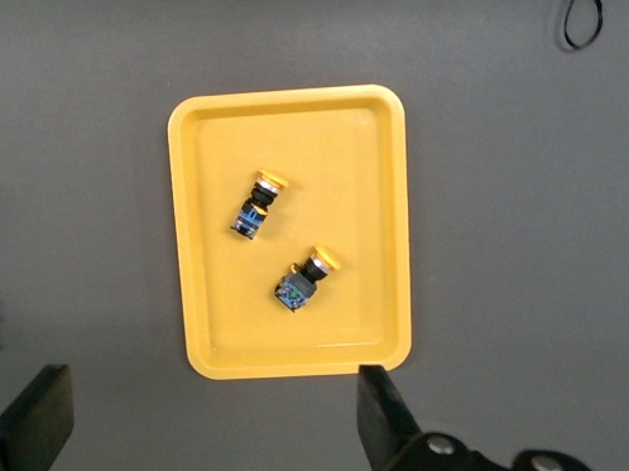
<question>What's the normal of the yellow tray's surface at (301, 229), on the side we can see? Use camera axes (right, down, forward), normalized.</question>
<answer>(0.10, 0.17, -0.98)</answer>
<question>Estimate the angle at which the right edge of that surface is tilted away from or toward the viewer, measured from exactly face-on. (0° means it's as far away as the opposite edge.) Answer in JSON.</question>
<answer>{"direction": "away", "degrees": 4}</answer>
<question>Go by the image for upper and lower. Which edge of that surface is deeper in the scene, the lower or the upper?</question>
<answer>the lower edge</answer>
